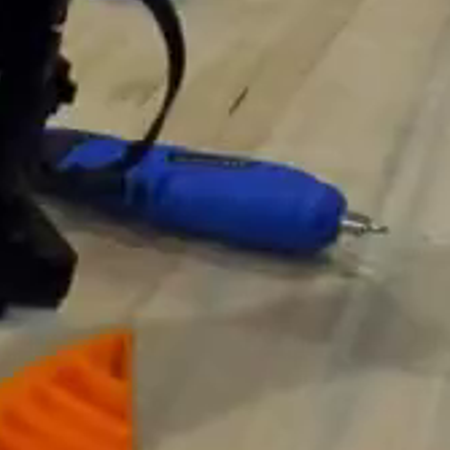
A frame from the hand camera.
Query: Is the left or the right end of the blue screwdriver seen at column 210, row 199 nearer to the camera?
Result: Right.
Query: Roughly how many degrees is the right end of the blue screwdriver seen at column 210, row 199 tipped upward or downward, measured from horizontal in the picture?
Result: Down by 12°.
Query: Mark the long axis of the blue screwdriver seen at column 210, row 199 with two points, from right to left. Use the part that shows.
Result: column 382, row 234 and column 40, row 164
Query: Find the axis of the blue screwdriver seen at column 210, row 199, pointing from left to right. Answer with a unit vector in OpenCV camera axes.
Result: (0.95, 0.21, -0.23)
